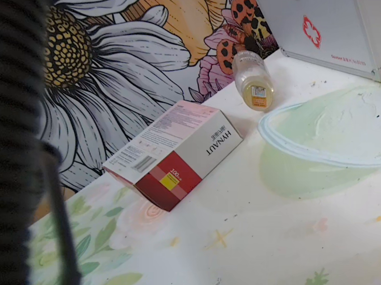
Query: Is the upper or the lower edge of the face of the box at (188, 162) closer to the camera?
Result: the upper edge
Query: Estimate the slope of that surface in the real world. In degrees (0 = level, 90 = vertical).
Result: 89°
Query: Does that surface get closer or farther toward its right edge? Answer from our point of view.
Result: farther
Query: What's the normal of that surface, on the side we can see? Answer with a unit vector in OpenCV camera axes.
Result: (0.40, 0.11, -0.91)
